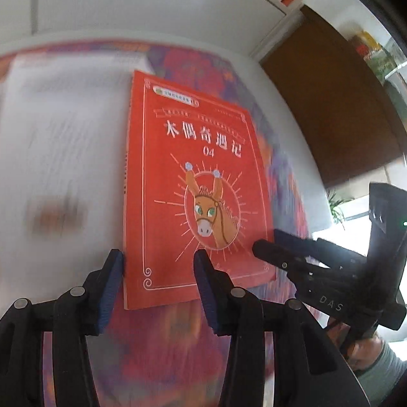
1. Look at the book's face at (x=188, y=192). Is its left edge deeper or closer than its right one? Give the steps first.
Normal (right, down, forward): (0.56, -0.28, -0.78)
Result: closer
